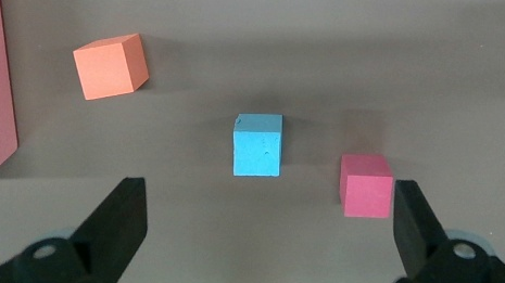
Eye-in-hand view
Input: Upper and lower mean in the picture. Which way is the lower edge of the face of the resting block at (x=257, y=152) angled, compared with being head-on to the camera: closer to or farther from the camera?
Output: farther
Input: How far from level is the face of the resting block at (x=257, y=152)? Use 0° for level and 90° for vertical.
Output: 2°
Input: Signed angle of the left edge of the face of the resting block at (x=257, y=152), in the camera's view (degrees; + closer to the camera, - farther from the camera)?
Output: -3
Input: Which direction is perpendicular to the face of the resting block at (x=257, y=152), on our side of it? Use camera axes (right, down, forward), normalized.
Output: (-0.05, 0.44, -0.89)
